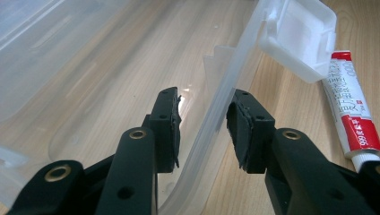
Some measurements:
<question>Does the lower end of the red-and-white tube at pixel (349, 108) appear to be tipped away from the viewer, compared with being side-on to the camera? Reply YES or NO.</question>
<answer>NO</answer>
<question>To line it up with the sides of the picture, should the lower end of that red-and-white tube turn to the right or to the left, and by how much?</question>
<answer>Turn it 15° to the left</answer>
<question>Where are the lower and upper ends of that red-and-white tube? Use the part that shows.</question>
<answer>(366, 170) and (335, 51)</answer>
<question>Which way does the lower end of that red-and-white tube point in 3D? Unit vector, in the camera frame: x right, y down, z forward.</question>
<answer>x=-0.25, y=0.80, z=-0.55</answer>
